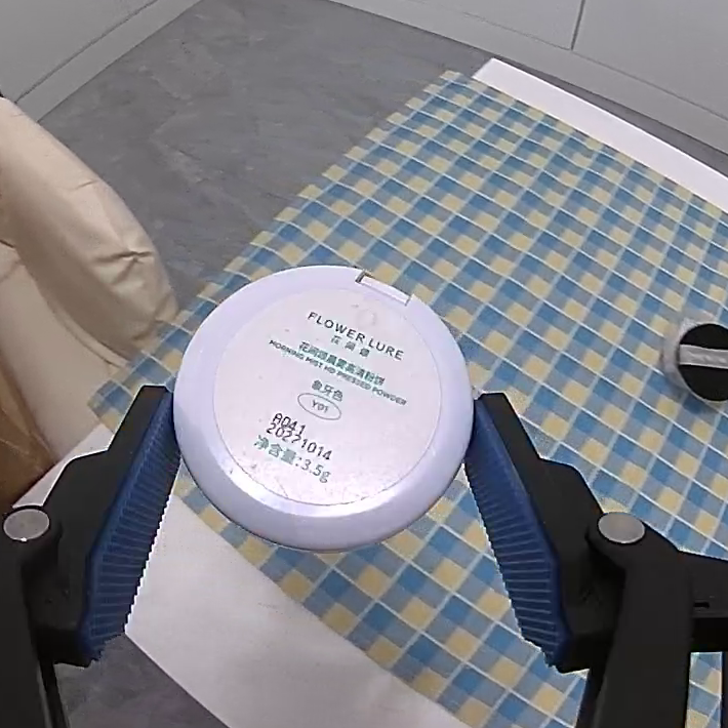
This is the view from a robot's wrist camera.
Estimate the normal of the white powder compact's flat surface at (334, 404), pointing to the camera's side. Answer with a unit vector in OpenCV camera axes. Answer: (0.06, -0.35, -0.93)
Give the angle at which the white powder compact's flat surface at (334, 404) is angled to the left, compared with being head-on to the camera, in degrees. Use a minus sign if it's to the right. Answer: -1
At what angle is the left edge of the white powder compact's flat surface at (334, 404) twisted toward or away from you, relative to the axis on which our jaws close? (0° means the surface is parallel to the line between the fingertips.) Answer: 1° away.
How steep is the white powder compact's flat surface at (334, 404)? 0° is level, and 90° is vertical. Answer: 7°.
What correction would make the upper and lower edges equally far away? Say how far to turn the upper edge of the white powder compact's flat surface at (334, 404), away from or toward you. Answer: Turn it 17° toward me.
